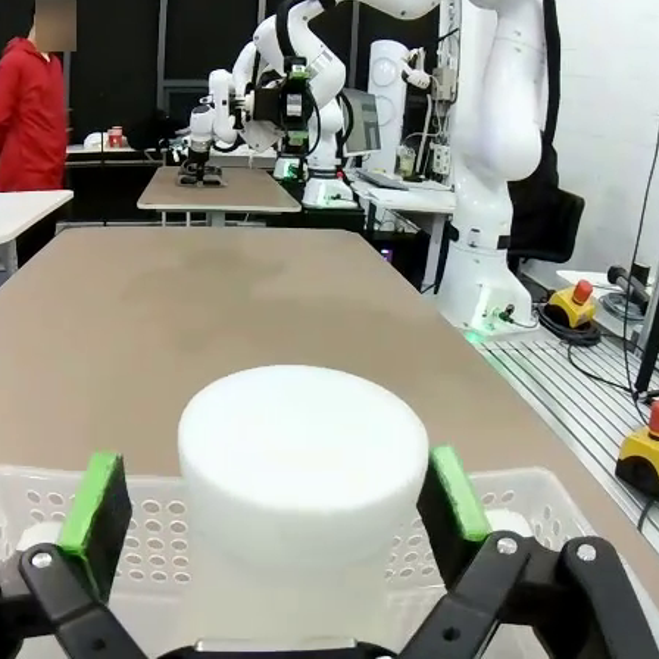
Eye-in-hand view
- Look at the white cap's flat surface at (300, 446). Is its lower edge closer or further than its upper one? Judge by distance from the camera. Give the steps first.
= Normal (right, down, forward): (0.02, -0.91, -0.42)
Result: closer
